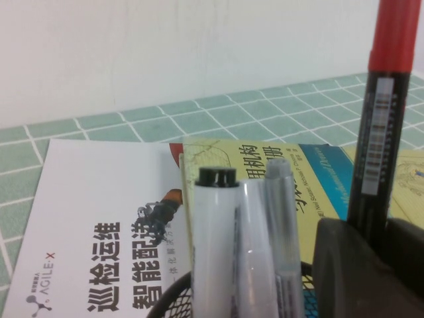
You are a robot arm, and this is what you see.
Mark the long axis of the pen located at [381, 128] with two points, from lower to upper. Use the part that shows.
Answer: [363, 247] and [400, 0]
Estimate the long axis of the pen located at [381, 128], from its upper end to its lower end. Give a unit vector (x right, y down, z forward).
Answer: x=-0.07, y=0.98, z=0.19
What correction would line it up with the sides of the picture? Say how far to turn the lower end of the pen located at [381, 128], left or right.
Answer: turn it right by 9°
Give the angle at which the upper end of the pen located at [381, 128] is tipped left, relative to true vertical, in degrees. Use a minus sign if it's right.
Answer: 15
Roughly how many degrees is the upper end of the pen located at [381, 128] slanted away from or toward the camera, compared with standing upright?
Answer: away from the camera by 21°
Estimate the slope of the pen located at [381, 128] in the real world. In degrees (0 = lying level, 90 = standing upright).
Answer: 65°
